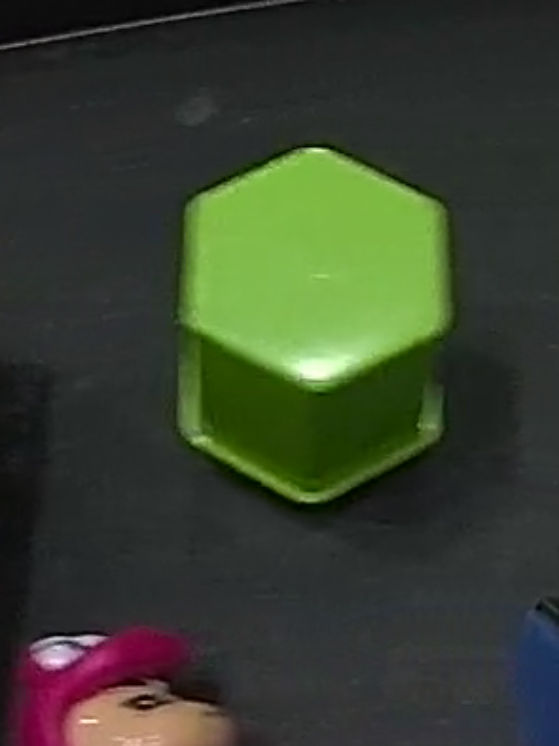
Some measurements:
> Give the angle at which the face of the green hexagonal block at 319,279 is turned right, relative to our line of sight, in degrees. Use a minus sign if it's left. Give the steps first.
Normal (right, down, forward): [0.00, -0.44, -0.90]
Result: 2
